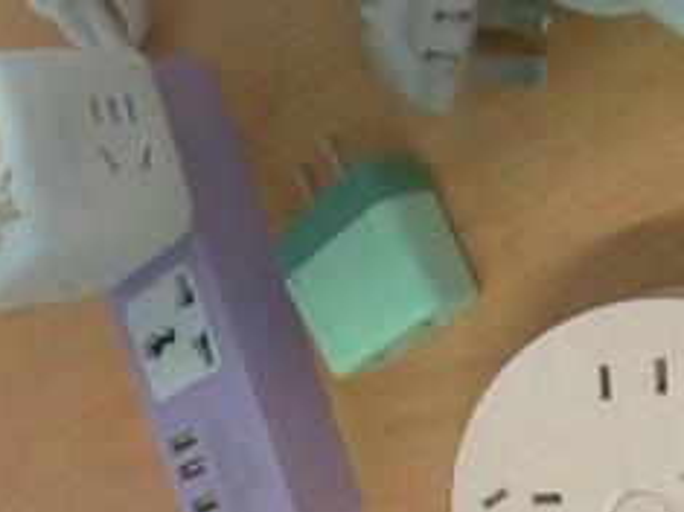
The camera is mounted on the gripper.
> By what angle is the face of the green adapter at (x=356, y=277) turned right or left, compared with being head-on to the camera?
37 degrees left
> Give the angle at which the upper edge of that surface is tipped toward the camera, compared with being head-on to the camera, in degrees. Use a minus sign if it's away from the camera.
7
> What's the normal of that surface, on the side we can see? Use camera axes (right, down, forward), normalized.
(-0.61, 0.09, -0.79)
